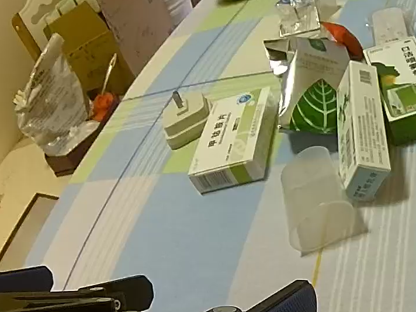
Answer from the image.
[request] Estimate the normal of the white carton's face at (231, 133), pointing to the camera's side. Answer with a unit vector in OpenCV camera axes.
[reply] [-0.45, -0.72, -0.53]
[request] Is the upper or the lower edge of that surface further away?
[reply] the upper edge
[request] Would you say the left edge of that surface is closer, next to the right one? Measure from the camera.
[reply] no
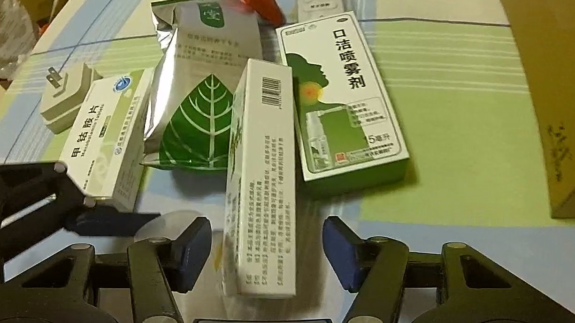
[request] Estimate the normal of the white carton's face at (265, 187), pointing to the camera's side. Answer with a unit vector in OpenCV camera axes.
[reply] [0.28, -0.40, -0.87]
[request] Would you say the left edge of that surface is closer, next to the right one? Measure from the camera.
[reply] yes
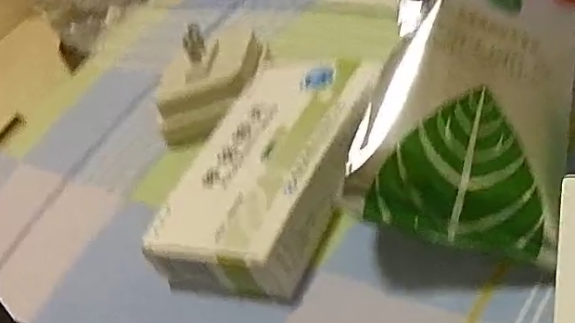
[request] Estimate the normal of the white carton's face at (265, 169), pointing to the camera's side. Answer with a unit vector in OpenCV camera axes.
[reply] [-0.38, -0.72, -0.58]
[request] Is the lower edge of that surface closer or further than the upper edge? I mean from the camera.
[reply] closer
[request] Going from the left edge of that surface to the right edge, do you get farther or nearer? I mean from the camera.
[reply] nearer
